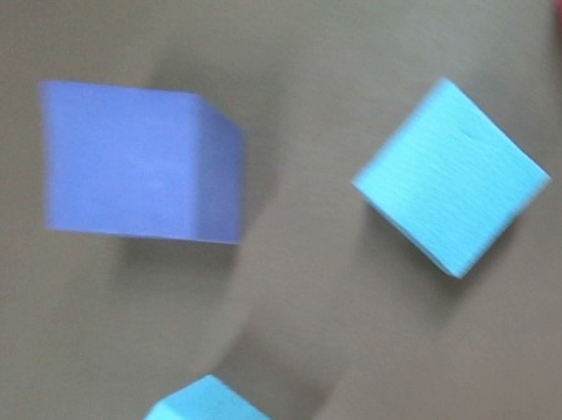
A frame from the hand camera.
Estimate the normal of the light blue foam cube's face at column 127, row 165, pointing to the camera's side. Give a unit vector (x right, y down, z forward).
[-0.23, -0.07, -0.97]
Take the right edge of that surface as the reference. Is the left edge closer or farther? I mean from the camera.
farther
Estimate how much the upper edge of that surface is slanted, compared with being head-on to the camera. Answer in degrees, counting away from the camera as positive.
8
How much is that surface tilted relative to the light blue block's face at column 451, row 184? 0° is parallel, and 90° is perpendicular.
0 degrees
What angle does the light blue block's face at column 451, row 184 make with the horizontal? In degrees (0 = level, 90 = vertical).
1 degree
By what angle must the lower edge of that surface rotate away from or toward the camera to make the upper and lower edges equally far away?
turn it 7 degrees away from the camera
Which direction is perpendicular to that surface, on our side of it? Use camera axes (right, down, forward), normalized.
[-0.23, -0.08, -0.97]
